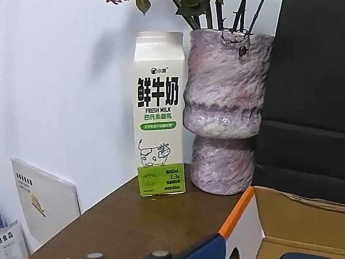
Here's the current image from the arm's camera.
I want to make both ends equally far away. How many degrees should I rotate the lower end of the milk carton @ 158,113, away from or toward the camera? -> turn it toward the camera by 12°
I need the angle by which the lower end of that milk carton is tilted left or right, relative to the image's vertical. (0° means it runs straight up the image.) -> right by 1°
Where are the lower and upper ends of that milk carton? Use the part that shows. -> 164,194 and 161,31
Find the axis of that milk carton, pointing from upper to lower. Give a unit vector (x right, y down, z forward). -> (0.04, 0.97, 0.25)
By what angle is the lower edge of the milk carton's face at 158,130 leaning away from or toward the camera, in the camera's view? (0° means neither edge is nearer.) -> away by 15°
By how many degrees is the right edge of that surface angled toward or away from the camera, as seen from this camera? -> away by 2°
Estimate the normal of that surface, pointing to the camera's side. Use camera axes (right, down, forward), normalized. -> (0.08, 0.26, -0.96)
